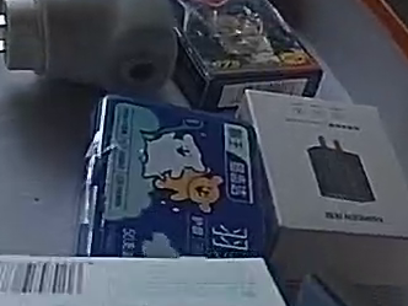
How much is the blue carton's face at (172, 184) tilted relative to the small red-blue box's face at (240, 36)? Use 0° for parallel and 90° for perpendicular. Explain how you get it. Normal (right, down, forward): [0.25, -0.74, -0.62]
Other normal: [0.25, -0.73, -0.64]
Result: 1°
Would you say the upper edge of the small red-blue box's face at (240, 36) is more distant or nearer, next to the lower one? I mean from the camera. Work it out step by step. Normal (right, down, forward): [0.25, -0.73, -0.64]
Result: more distant
